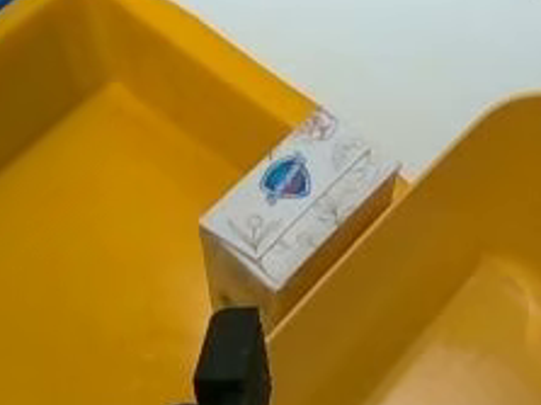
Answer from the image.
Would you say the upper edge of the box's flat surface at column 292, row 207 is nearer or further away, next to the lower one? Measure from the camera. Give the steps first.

Normal (right, down, forward): [-0.05, -0.47, -0.88]
Result: Further away.

